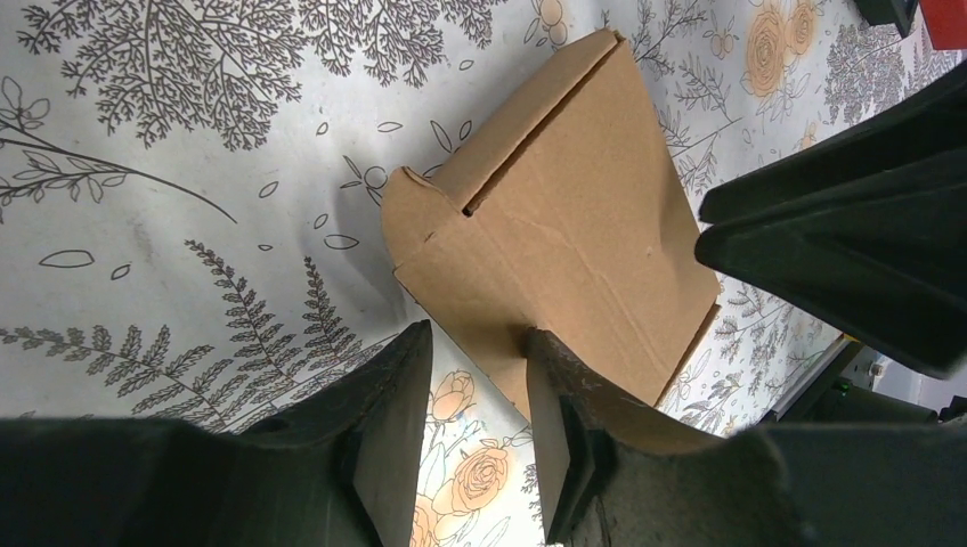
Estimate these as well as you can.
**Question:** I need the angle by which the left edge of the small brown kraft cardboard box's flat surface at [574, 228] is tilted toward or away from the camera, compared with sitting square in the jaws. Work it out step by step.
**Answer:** Normal (right, down, forward): (0.62, 0.15, -0.77)
Line between the fingertips: (1.00, 0.00, 0.00)
Result: toward the camera by 39°

